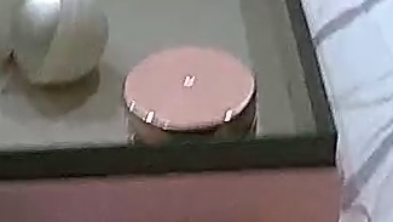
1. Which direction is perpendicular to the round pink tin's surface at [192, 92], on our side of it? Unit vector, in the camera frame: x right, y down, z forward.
x=-0.04, y=-0.75, z=-0.66
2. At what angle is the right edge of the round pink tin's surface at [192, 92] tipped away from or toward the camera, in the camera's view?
toward by 4°
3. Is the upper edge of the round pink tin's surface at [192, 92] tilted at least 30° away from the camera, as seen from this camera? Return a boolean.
true
